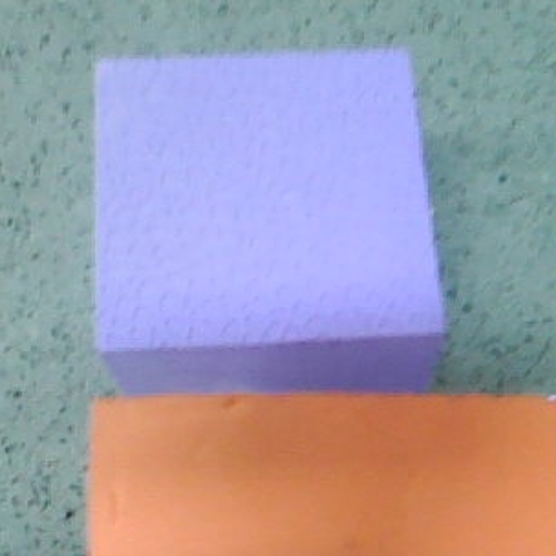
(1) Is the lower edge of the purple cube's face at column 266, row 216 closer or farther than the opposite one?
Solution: Closer.
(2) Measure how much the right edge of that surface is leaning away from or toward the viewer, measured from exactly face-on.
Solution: Toward by 5°.
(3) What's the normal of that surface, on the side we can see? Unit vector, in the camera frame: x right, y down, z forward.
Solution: [-0.06, -0.47, -0.88]
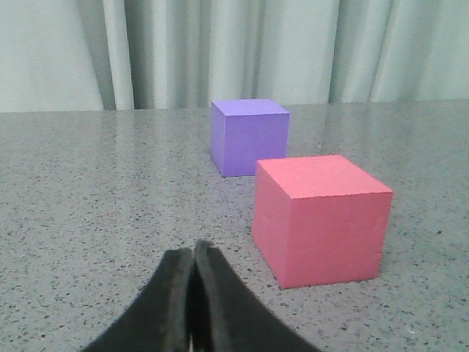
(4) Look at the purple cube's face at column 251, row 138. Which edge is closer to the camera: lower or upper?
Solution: Upper.
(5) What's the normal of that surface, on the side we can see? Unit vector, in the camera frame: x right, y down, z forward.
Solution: [0.25, 0.41, -0.88]
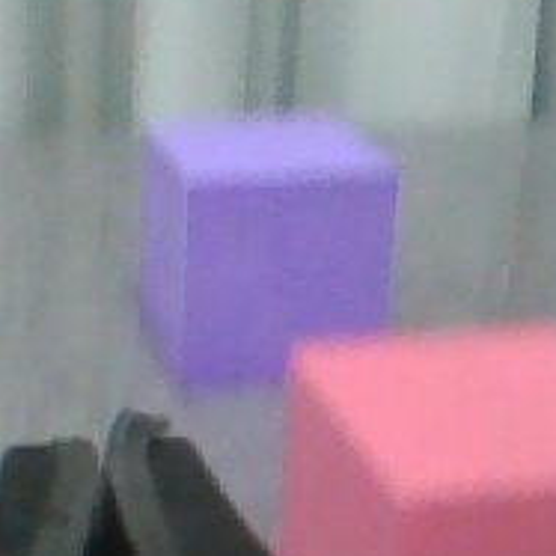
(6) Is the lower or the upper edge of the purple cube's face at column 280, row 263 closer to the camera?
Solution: Upper.
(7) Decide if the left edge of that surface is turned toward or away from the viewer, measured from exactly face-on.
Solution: Toward.
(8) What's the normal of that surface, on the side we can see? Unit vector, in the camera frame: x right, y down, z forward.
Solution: [0.30, 0.33, -0.90]
